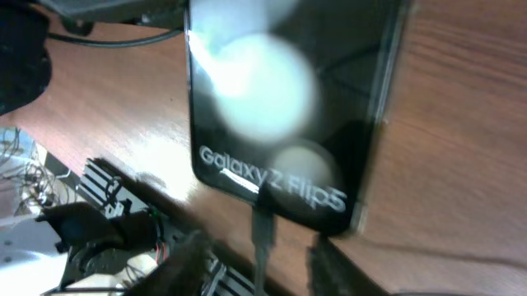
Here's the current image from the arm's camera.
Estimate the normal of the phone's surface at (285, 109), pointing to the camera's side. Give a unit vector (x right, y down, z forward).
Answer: (-0.51, 0.30, -0.80)
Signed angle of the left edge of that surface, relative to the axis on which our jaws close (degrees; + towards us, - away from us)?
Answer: -31
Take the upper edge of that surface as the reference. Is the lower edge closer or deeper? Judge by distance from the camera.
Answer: deeper
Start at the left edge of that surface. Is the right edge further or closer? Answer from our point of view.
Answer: closer
